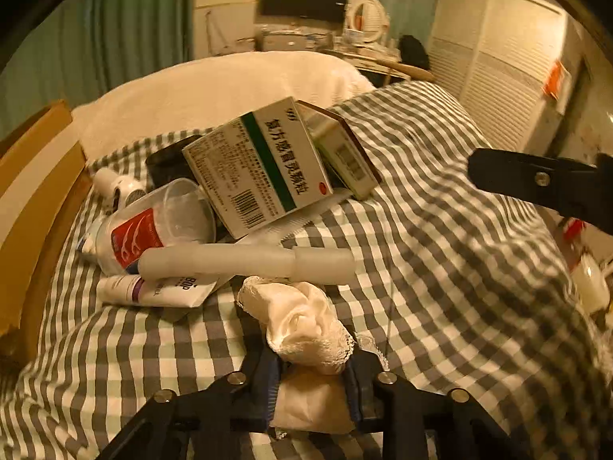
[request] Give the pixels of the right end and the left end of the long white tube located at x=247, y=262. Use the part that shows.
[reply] x=356, y=266 and x=139, y=259
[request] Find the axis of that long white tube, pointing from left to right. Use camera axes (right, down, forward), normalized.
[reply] (0.98, 0.07, 0.18)
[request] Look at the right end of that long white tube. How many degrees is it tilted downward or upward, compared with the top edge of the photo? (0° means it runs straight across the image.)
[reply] 2° down
